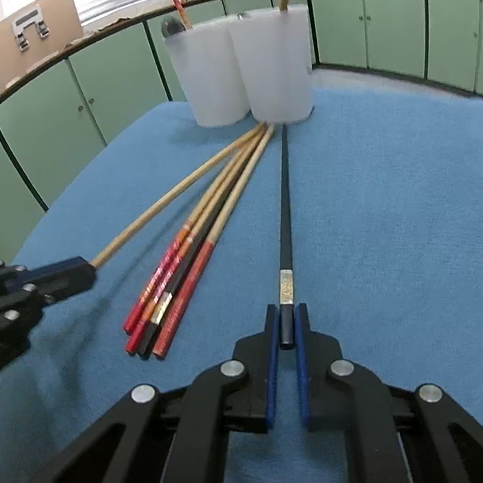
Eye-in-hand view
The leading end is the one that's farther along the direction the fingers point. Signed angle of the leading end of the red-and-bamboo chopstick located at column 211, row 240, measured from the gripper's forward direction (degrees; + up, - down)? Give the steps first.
Ends: upper column 273, row 127; lower column 158, row 357
Axis, lower to upper (right, down, forward): [0.33, -0.76, 0.57]
Fingers: [0.15, -0.25, 0.96]
Result: 37
